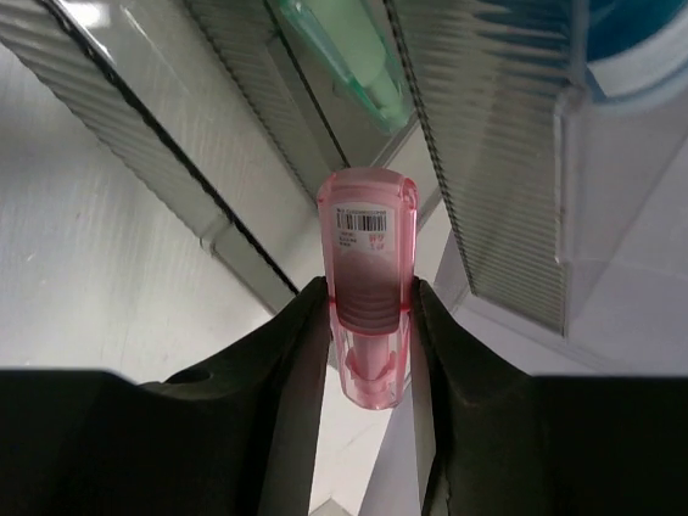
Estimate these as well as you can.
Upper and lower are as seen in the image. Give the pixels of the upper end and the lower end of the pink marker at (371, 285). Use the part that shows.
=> (368, 168) and (375, 408)
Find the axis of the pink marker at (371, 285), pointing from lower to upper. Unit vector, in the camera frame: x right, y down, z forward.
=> [-0.06, -0.82, -0.57]
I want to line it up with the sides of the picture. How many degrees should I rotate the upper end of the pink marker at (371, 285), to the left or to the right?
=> Turn it 2 degrees right
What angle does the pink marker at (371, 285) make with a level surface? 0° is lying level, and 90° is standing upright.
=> 2 degrees
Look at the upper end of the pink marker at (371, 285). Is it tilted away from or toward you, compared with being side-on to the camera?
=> Toward
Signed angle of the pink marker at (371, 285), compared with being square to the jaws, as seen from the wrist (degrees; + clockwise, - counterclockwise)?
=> -1
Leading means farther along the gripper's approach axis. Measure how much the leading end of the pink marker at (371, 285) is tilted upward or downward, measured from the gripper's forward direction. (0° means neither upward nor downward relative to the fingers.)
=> 71 degrees up
